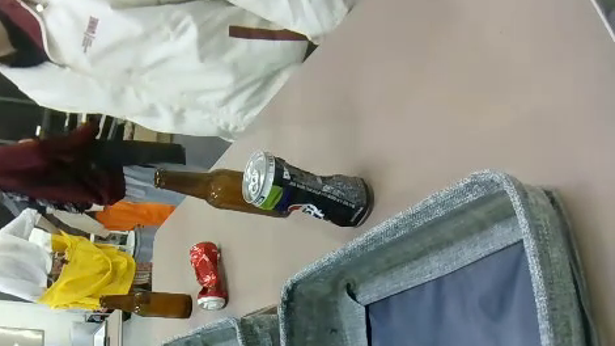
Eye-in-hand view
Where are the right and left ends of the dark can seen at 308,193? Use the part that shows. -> 372,208 and 243,179
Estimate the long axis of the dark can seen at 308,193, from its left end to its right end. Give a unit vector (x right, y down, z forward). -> x=0.88, y=0.20, z=0.44
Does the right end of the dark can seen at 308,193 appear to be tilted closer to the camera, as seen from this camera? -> No.
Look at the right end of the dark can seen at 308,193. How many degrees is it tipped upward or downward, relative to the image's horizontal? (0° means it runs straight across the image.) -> Down by 13°.
